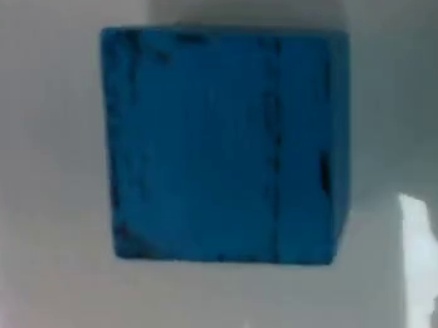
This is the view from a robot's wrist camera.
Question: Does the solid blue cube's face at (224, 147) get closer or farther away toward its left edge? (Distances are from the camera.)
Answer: farther away

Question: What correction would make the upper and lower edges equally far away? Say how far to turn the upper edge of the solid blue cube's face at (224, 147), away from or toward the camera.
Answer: turn it away from the camera by 5°

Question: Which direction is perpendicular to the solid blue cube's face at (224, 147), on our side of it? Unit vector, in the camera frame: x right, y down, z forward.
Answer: [-0.25, 0.11, -0.96]

